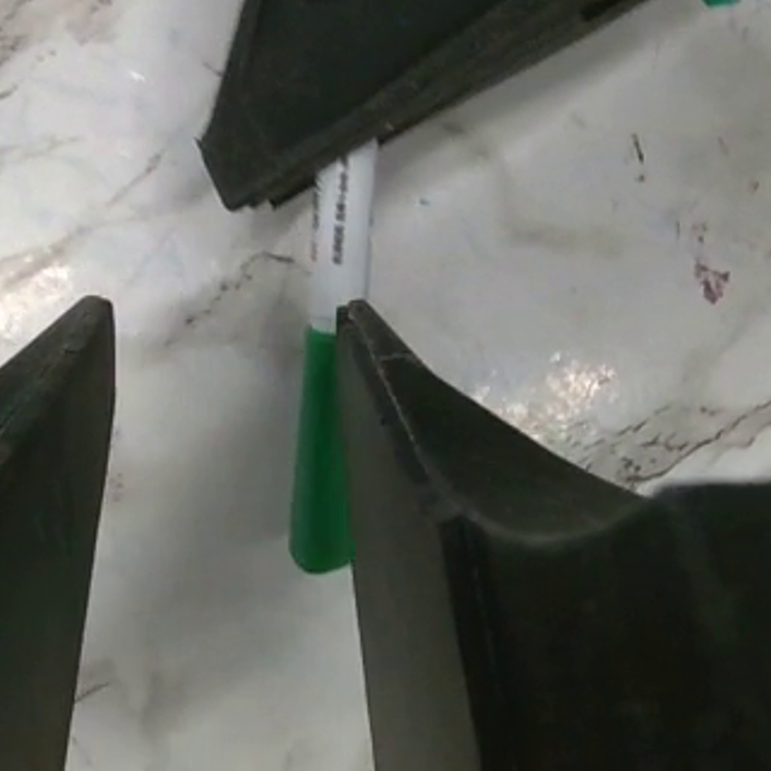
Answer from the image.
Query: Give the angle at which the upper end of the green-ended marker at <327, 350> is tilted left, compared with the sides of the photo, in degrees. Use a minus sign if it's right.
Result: -5
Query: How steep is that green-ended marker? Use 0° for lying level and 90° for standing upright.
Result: 13 degrees.
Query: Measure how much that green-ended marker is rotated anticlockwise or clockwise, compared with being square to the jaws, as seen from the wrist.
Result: Clockwise by 7 degrees.
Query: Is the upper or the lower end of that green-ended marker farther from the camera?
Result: The lower end.
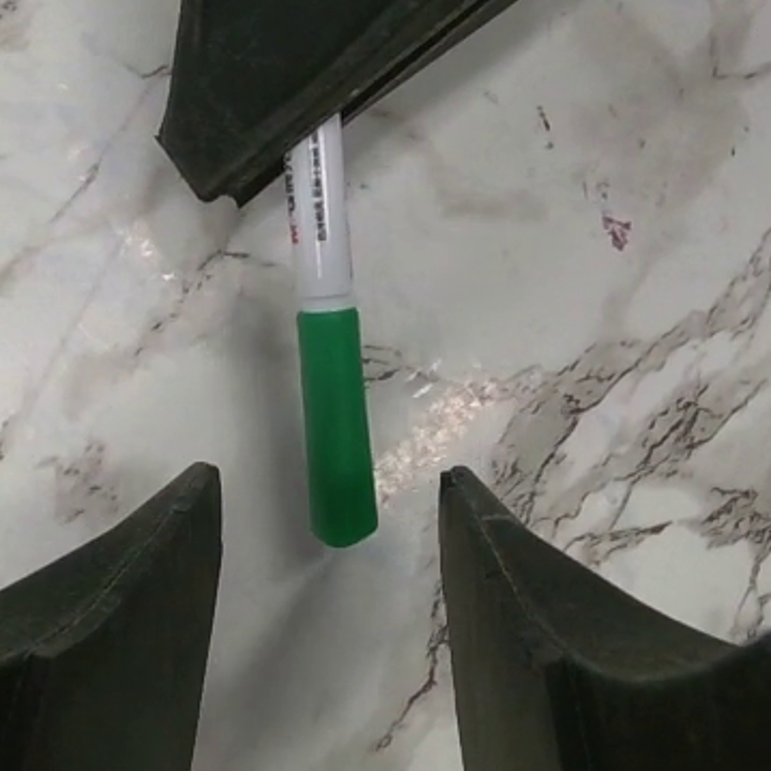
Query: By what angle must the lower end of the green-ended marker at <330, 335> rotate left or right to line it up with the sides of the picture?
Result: Turn it left by 5 degrees.
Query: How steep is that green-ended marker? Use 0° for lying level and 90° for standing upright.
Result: 9 degrees.
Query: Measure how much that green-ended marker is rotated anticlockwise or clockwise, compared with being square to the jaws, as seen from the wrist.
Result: Anticlockwise by 5 degrees.
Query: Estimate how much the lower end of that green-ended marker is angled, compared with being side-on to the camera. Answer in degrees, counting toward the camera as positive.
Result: -5
